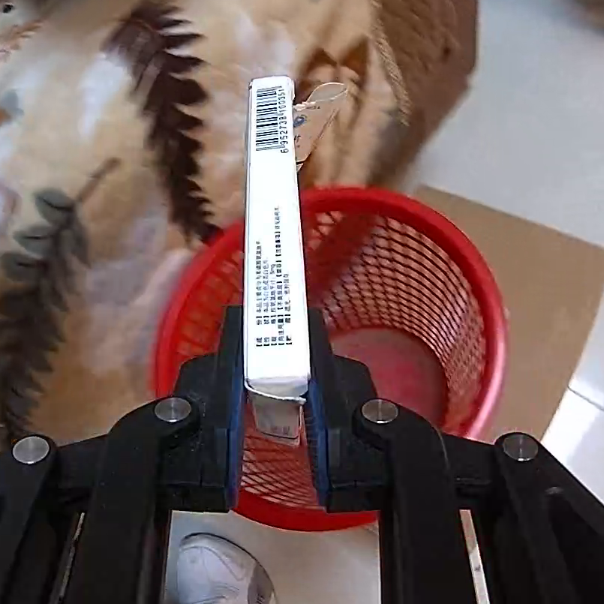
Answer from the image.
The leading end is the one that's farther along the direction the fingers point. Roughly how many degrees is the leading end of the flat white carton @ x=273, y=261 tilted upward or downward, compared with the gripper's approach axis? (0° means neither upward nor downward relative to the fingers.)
38 degrees up

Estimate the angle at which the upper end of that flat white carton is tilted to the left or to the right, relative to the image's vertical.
2 degrees left

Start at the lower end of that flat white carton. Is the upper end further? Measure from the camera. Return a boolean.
true

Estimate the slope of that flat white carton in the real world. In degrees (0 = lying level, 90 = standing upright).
0 degrees

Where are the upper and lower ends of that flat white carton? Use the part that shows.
x=266, y=76 and x=280, y=445

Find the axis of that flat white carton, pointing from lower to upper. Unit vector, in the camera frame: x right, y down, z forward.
[-0.06, -0.91, 0.41]

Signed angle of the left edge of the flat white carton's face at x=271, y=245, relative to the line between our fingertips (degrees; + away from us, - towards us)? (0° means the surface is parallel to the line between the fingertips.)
5

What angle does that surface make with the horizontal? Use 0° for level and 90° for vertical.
14 degrees

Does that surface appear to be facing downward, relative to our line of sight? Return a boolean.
false

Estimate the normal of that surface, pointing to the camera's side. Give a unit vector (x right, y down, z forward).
[-0.02, -0.43, -0.90]

